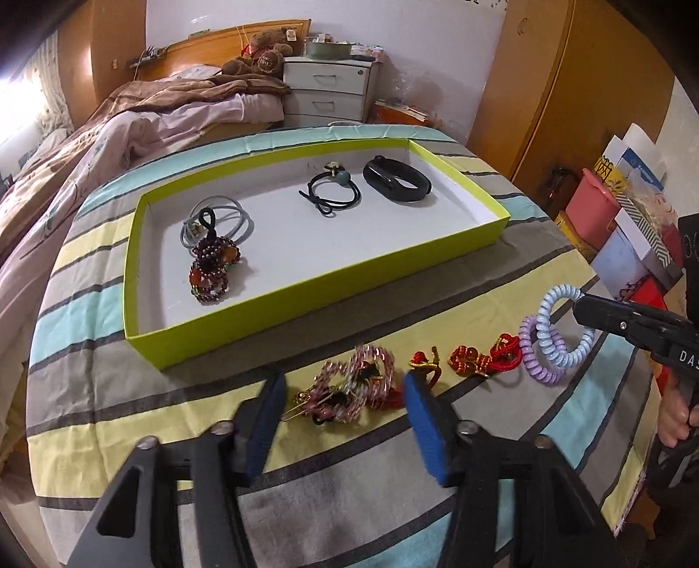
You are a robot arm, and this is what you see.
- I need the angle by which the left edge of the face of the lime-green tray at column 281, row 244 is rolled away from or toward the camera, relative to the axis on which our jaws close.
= Toward by 6 degrees.
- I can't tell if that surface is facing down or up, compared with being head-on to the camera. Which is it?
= Up.
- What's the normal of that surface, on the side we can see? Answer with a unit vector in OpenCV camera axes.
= x=0.12, y=-0.62, z=-0.78
